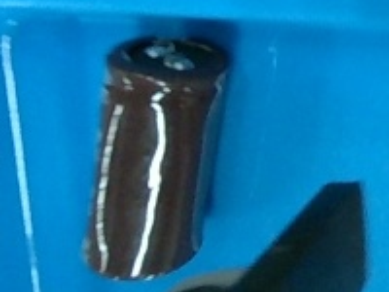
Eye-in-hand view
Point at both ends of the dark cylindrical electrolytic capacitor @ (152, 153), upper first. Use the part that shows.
(169, 38) and (133, 278)
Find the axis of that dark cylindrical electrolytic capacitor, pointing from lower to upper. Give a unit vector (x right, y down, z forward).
(0.07, -0.92, -0.38)
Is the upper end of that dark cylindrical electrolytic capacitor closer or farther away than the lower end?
Closer
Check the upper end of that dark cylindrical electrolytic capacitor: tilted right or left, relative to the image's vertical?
Right
